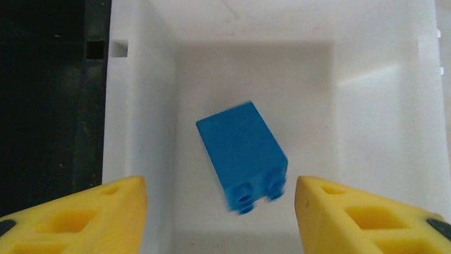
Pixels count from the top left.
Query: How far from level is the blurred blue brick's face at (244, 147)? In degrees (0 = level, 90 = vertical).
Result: 17 degrees
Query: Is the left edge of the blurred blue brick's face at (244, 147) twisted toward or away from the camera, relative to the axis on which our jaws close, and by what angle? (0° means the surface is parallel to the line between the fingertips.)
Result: away from the camera by 3 degrees
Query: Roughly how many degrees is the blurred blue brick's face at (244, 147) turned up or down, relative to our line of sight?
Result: up by 12 degrees
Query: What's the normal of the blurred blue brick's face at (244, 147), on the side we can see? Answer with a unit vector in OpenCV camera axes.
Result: [-0.04, -0.28, -0.96]
